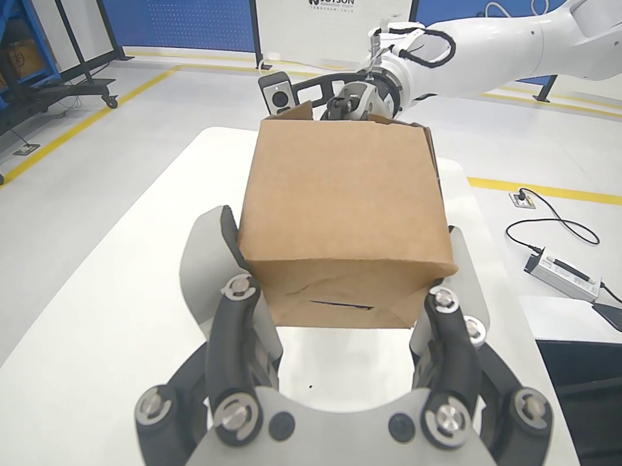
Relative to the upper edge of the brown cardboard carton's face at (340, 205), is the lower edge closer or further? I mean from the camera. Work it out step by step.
Normal (right, down, forward): [-0.04, -0.43, -0.90]
Result: Closer.

